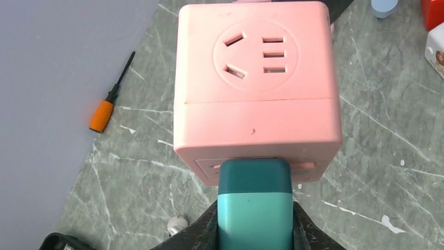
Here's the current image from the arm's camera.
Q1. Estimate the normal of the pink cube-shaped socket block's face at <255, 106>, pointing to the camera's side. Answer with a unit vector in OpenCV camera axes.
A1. x=-0.15, y=-0.38, z=-0.91

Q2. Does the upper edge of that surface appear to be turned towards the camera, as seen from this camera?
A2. No

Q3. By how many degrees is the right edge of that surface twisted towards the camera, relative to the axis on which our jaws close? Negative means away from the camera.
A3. -1

